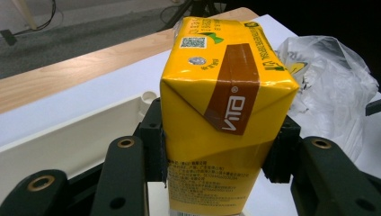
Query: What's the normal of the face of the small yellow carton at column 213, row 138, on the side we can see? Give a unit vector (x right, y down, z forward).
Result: (-0.05, 0.58, -0.81)
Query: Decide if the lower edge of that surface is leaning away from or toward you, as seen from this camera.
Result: Away.
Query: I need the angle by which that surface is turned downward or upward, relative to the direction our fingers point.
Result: Down by 17 degrees.
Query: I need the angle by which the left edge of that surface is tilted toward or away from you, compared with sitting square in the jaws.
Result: Away by 3 degrees.
